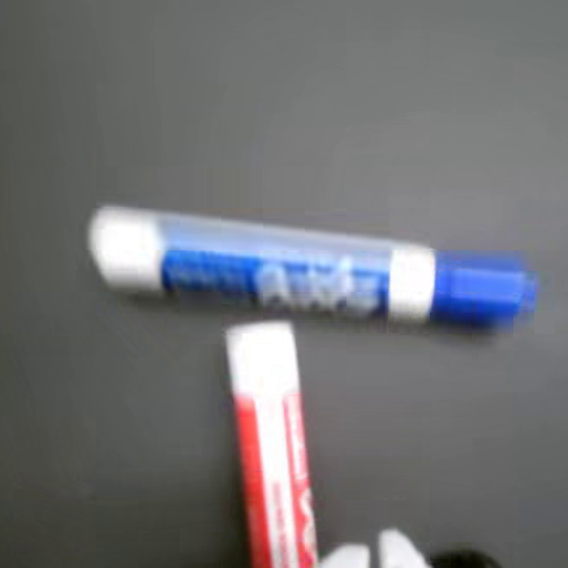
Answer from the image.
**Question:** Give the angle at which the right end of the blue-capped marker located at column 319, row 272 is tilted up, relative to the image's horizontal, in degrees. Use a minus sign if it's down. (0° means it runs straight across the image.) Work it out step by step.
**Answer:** Ends: right column 534, row 298; left column 88, row 243
Result: -7

